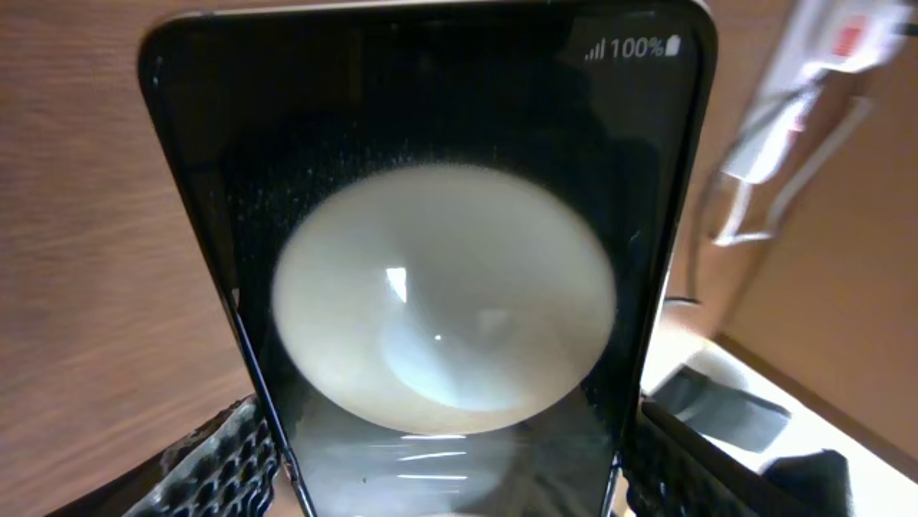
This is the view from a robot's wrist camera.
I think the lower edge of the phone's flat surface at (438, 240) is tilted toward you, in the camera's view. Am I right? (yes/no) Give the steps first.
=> Normal (right, down, forward): [0.00, 0.46, -0.89]
Result: No.
